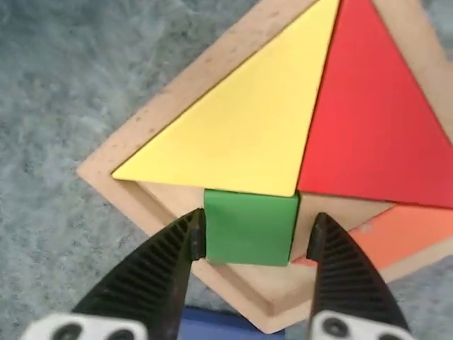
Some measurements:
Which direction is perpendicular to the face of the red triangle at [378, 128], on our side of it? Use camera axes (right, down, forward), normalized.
[-0.05, 0.45, -0.89]
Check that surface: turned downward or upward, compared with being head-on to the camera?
Down
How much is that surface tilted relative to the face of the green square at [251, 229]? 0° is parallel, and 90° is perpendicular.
2 degrees
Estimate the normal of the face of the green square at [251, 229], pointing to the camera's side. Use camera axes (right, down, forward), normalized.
[-0.08, 0.46, -0.88]
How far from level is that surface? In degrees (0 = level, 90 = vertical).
1 degree
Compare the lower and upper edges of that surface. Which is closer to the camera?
Upper
